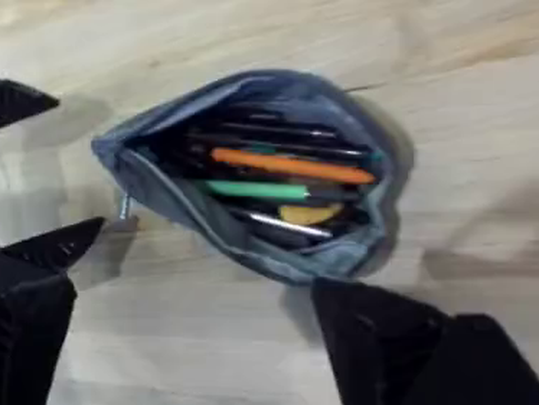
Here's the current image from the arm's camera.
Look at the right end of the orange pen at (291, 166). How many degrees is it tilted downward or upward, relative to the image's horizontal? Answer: 9 degrees down.
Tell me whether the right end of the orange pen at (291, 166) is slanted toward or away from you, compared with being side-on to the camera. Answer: Toward.
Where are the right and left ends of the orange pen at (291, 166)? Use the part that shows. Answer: (375, 179) and (211, 153)
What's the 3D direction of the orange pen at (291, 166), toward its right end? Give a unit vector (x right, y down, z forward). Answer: [0.91, 0.19, -0.36]
